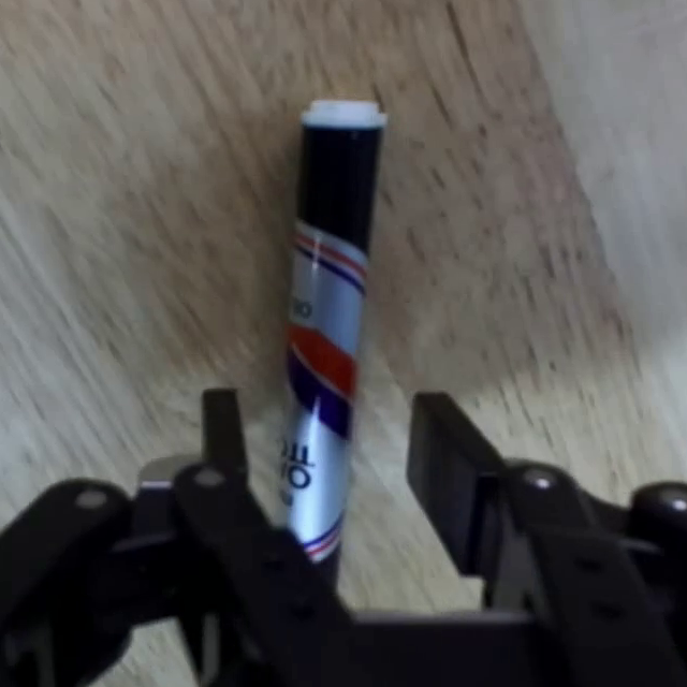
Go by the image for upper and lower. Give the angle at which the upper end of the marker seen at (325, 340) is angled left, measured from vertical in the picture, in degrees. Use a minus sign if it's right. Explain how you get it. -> Ends: upper (343, 100); lower (307, 576)
Result: -4
